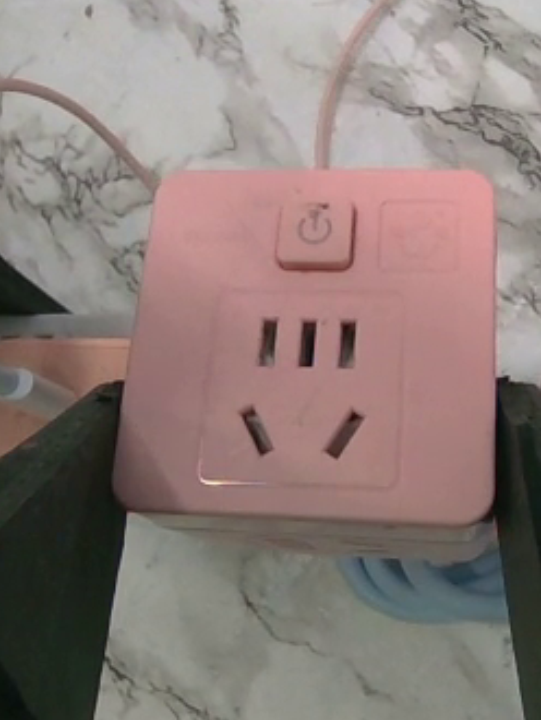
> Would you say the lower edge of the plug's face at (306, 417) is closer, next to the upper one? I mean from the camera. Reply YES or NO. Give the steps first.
Normal (right, down, forward): (-0.17, -0.22, -0.96)
Result: YES
